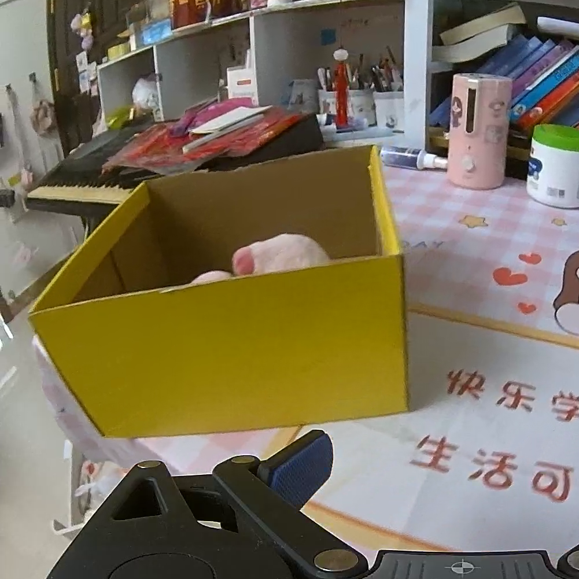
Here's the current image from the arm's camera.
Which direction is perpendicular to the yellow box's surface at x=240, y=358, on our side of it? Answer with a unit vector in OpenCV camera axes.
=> [-0.08, 0.56, -0.82]
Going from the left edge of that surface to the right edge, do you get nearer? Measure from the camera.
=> yes
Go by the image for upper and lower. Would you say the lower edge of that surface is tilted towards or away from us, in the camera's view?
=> away
